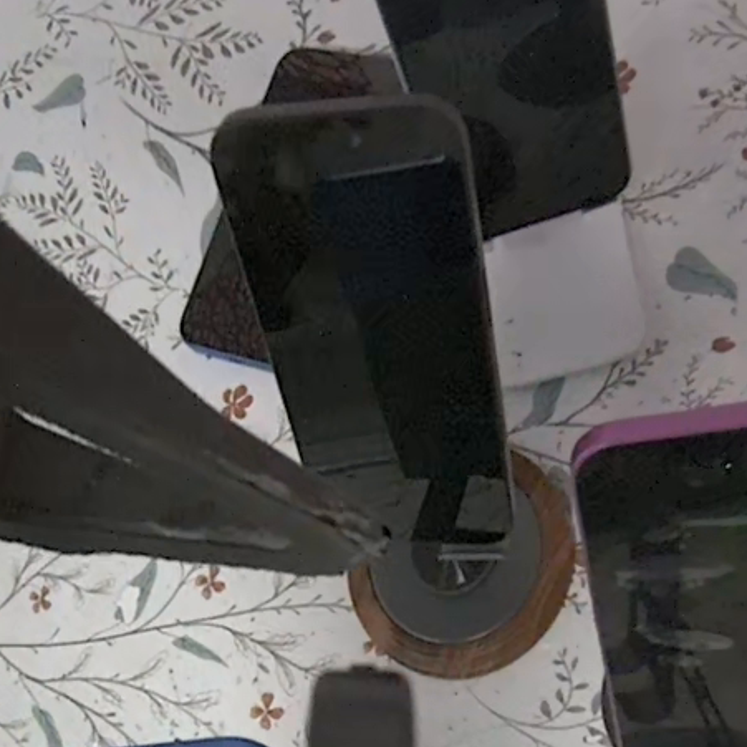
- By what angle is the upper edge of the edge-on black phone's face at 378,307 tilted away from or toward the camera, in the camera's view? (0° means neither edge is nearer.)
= toward the camera by 36°
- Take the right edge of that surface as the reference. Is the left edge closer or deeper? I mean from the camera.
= deeper
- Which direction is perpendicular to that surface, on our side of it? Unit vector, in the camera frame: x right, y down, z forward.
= (-0.17, 0.62, -0.76)
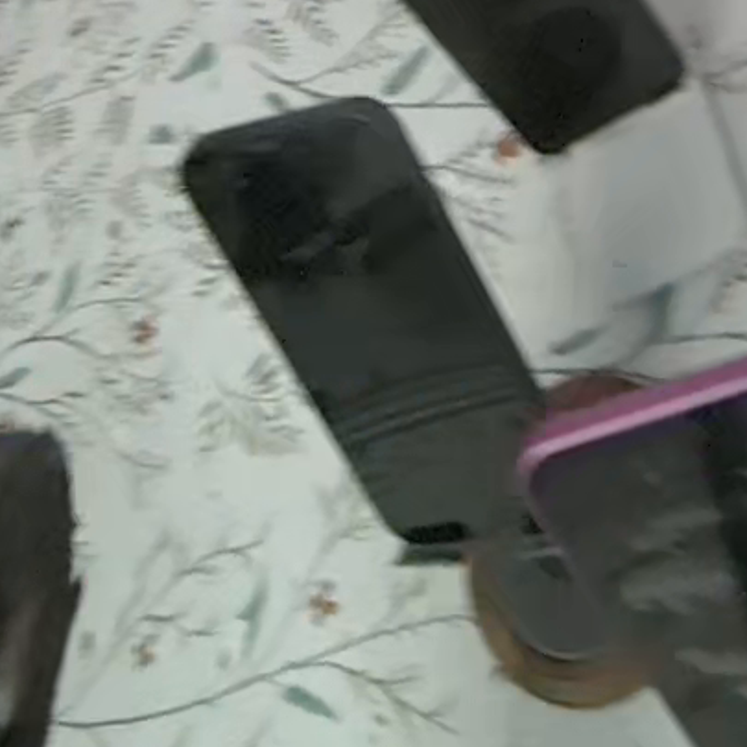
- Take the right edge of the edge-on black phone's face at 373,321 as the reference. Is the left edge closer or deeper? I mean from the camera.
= deeper
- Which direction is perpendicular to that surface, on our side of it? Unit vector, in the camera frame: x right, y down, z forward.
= (-0.26, 0.73, -0.63)
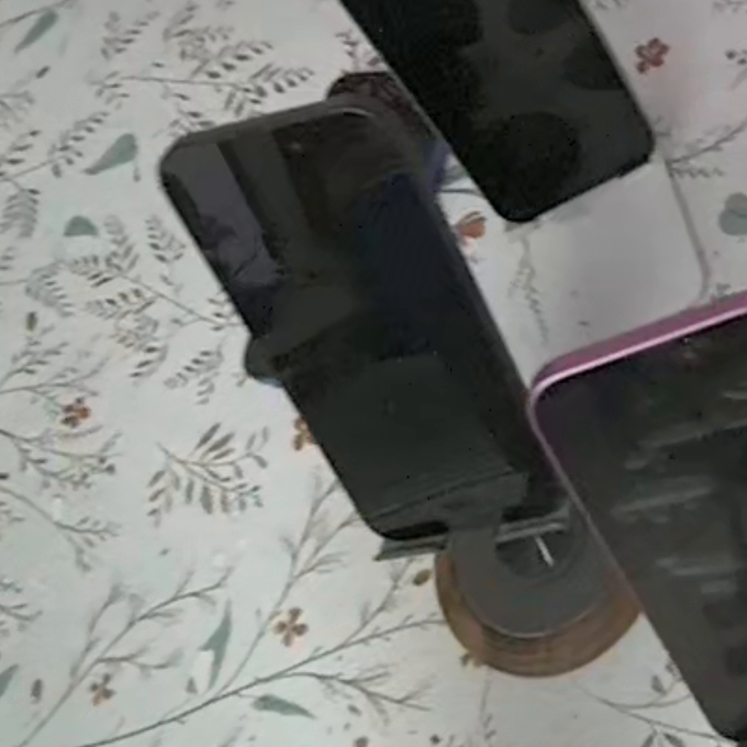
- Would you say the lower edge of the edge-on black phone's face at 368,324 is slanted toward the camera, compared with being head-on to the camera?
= no
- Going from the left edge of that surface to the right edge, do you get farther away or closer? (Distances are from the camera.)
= closer
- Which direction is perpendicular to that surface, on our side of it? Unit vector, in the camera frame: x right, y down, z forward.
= (-0.23, 0.63, -0.74)
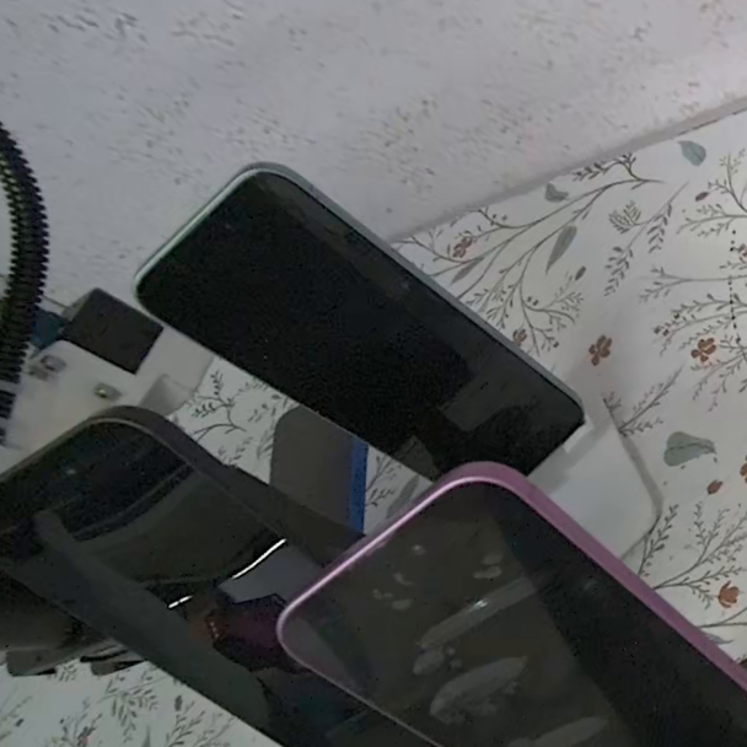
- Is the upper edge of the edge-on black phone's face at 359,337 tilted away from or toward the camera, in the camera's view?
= toward the camera
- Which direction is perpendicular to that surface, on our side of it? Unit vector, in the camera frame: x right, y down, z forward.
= (-0.04, 0.47, -0.88)
